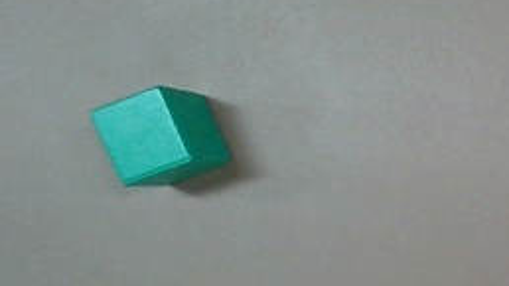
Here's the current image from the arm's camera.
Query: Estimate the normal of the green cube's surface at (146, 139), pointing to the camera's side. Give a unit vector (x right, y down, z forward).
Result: (-0.43, -0.02, -0.90)
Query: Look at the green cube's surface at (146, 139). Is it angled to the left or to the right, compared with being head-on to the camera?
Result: Left
